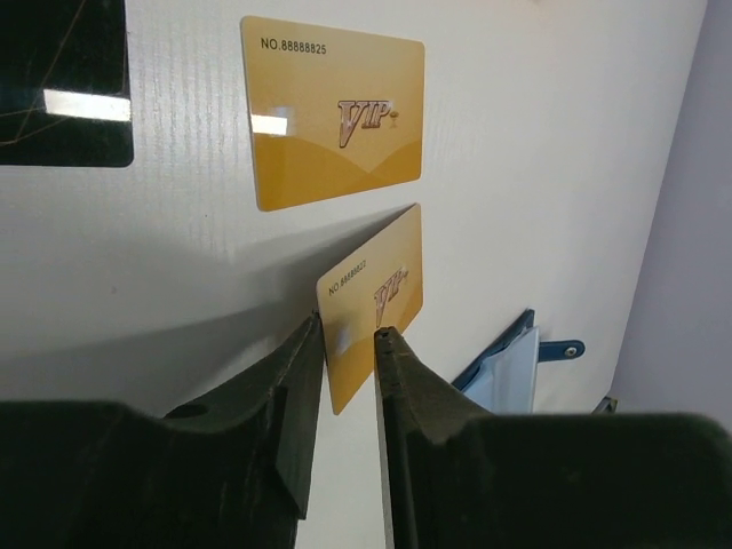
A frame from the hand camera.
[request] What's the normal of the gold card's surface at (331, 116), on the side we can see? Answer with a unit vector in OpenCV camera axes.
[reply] [0.75, 0.22, -0.62]
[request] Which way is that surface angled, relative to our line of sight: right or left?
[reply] Right.
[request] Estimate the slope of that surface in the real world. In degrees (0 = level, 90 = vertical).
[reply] 0°.
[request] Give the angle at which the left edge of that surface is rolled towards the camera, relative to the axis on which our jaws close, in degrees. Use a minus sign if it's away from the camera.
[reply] 49
